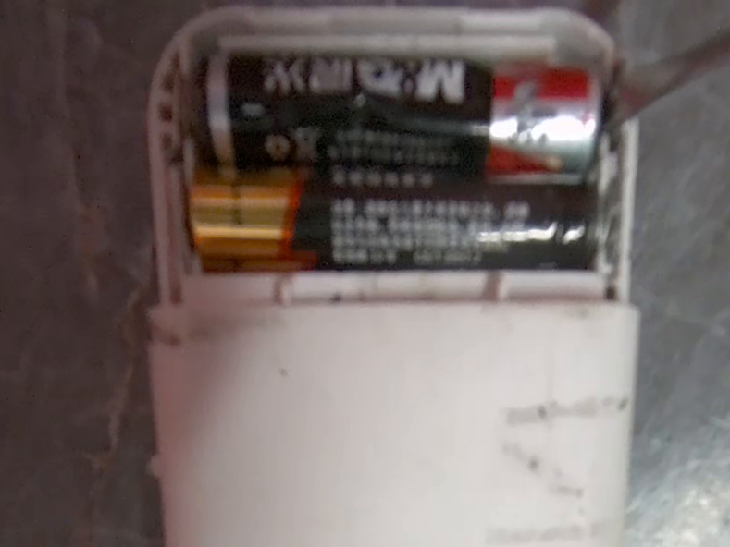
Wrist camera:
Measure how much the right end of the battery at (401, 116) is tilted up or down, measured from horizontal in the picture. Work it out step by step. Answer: Ends: right (602, 122); left (199, 109)
Result: Down by 2 degrees
